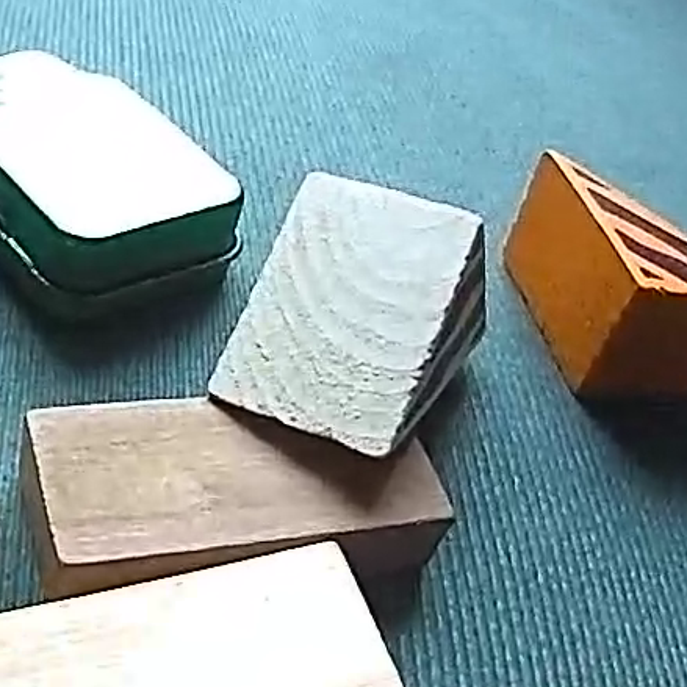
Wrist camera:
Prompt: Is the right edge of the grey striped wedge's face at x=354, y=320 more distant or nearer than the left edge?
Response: Nearer

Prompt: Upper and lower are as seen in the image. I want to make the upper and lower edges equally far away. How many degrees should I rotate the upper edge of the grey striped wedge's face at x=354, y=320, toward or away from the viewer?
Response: Turn it 27 deg toward the viewer

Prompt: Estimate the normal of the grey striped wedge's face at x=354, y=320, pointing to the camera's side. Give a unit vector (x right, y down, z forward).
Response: (-0.14, -0.43, -0.89)

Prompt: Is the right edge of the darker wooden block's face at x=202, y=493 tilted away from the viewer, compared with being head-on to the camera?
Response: Yes

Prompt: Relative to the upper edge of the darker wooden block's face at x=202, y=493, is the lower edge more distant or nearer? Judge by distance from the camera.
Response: Nearer

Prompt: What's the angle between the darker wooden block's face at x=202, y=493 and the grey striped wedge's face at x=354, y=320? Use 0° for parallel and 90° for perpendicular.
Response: 32 deg

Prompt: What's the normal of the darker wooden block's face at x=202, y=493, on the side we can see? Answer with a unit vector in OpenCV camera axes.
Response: (0.29, -0.69, -0.66)

